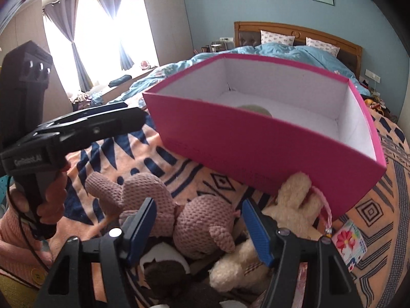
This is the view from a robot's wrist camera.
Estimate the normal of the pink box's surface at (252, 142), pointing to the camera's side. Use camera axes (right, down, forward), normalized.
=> x=-0.57, y=0.65, z=-0.51
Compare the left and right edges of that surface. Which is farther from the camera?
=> Left.
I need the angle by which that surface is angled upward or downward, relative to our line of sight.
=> 41 degrees down.
